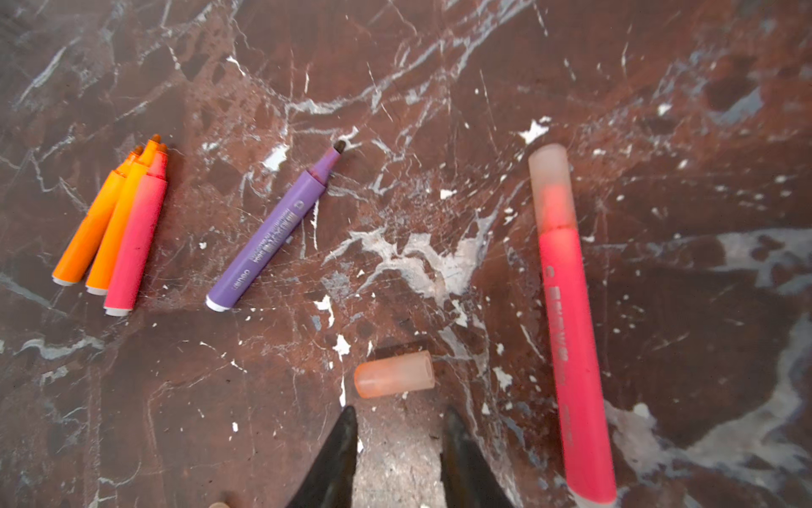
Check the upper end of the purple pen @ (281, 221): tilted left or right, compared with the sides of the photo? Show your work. Ends: upper (344, 141); lower (212, 309)
Result: Right
